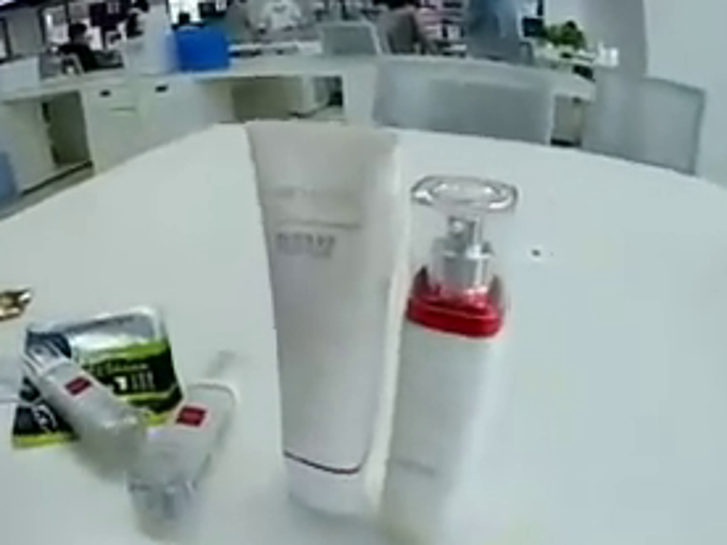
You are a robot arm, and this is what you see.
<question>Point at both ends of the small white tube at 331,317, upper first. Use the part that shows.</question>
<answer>326,119 and 321,514</answer>
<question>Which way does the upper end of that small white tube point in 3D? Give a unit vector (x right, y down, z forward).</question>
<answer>x=0.03, y=-0.93, z=-0.37</answer>
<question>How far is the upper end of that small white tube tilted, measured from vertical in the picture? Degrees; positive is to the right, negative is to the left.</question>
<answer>1</answer>
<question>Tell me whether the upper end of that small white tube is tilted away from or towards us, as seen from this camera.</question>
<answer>towards us</answer>
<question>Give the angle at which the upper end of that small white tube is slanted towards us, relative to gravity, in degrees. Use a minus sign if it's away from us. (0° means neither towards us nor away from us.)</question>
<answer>-4</answer>
